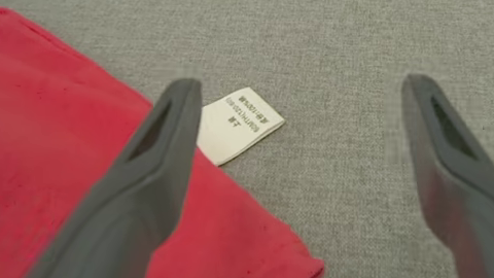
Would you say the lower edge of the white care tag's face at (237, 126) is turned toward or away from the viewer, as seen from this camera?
Toward.
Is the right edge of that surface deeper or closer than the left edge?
Closer.
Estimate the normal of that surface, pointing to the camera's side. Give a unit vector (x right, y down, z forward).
x=-0.14, y=-0.61, z=-0.78
